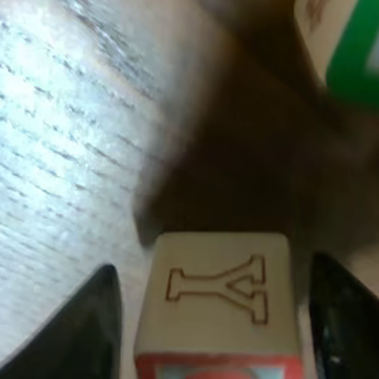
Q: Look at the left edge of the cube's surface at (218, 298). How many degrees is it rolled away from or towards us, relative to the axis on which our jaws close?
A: 5 degrees away.
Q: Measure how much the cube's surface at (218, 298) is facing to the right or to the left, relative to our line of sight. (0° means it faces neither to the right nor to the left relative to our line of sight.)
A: 4 degrees left.
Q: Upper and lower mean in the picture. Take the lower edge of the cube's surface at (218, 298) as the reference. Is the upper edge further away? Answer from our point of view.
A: Yep.
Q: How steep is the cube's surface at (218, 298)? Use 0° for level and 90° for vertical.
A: 79 degrees.
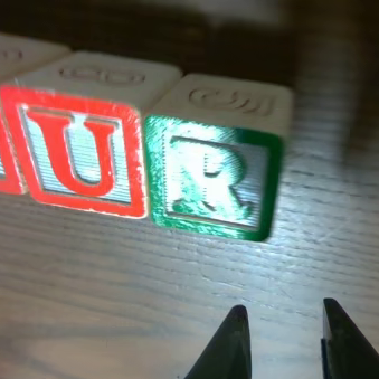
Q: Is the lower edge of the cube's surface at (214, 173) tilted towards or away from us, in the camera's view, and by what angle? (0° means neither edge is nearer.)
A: 30 degrees away.
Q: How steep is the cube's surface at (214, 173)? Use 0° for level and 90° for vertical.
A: 1 degree.
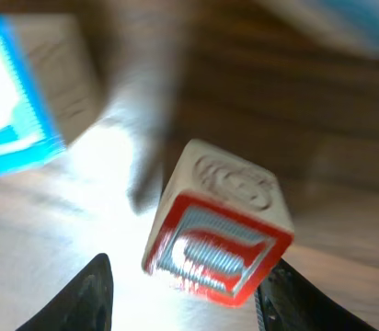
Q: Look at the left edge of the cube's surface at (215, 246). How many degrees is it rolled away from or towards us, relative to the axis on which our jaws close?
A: 7 degrees away.
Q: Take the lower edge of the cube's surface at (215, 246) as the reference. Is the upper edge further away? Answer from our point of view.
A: Nope.
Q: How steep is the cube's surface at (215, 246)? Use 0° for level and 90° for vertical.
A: 11 degrees.
